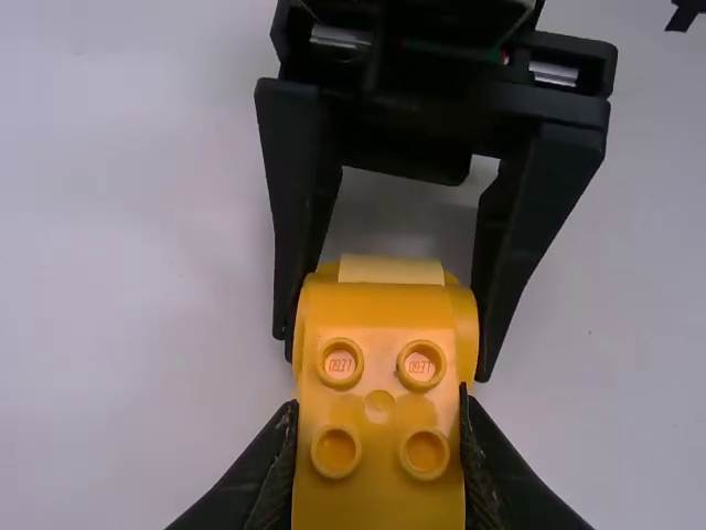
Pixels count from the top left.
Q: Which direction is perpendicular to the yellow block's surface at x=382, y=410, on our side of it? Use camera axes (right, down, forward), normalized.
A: (-0.02, -0.40, -0.92)
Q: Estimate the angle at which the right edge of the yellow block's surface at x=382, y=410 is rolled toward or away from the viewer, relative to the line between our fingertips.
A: 0 degrees
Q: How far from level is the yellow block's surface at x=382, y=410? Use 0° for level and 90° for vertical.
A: 9 degrees
